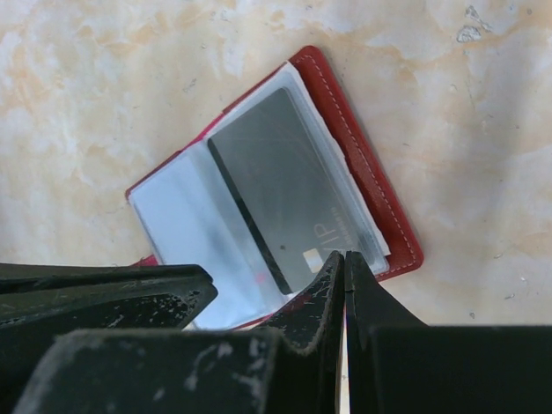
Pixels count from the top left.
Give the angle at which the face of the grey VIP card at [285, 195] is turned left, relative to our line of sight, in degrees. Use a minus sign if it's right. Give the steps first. Normal (right, down, forward): (-0.58, 0.24, -0.78)
Result: 35
